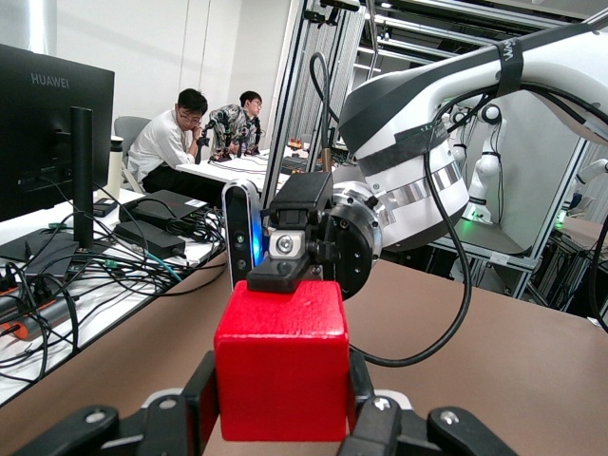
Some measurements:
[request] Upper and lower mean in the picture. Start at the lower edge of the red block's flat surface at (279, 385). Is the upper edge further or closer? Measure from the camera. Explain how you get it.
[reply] Normal (right, down, forward): x=-0.01, y=0.20, z=-0.98
Result: closer
